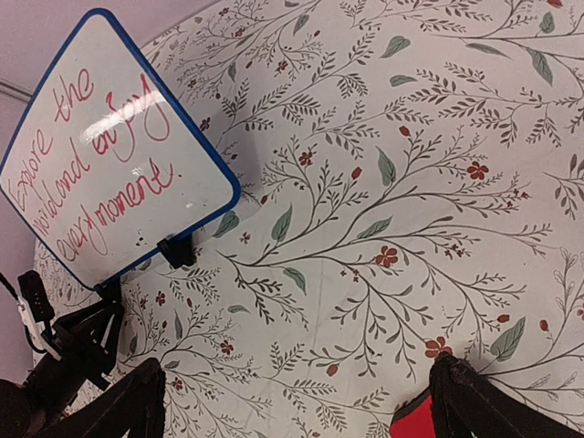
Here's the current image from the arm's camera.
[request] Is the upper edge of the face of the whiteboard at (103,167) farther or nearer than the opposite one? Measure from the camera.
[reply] Nearer.
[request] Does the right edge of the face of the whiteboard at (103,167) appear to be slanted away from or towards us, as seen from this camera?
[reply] Towards us.
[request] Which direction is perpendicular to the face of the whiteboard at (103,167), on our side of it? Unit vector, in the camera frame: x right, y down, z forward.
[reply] x=-0.11, y=0.54, z=-0.83
